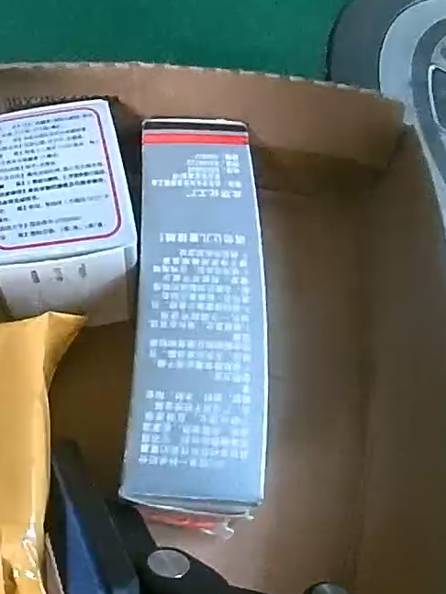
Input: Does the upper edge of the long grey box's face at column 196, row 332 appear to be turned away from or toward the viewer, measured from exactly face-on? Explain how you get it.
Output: Normal (right, down, forward): x=0.10, y=-0.46, z=-0.88
Result: away from the viewer
